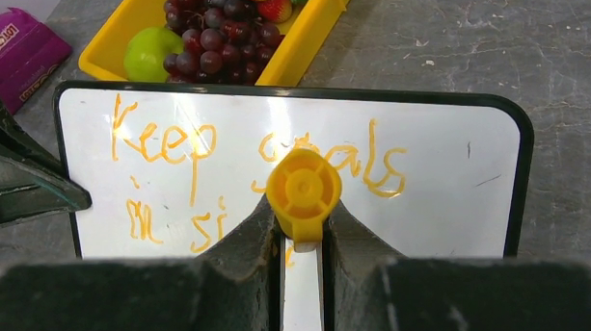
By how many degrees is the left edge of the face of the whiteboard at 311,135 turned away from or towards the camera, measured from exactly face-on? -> Away by 19°.
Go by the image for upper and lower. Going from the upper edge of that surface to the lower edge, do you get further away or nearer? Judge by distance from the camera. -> Further away.
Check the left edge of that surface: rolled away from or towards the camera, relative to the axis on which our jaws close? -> Away.
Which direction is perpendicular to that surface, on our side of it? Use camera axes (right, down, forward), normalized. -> x=-0.37, y=0.26, z=-0.89
